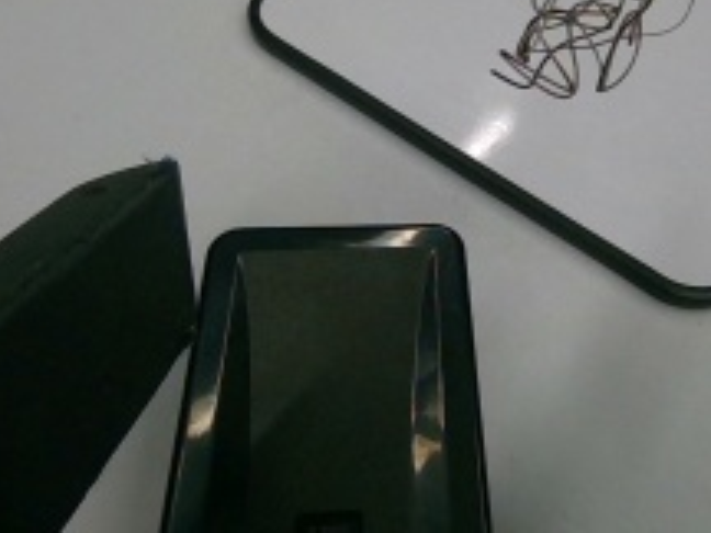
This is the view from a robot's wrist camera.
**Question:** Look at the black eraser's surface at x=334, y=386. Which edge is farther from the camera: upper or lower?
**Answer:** upper

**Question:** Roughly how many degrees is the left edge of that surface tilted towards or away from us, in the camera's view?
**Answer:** 6 deg away

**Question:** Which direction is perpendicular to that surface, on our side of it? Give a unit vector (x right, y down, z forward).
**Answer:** (-0.07, -0.49, -0.87)

